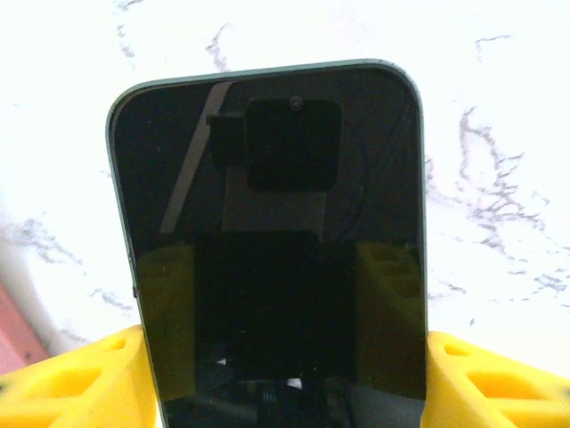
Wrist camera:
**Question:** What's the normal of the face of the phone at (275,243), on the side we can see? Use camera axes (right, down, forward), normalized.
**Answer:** (-0.02, 0.21, -0.98)

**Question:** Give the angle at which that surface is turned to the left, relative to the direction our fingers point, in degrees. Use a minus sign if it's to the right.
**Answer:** 1

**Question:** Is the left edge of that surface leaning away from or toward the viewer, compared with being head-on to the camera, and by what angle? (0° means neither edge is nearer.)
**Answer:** 3 degrees away from the viewer

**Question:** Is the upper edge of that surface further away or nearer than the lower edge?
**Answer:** nearer

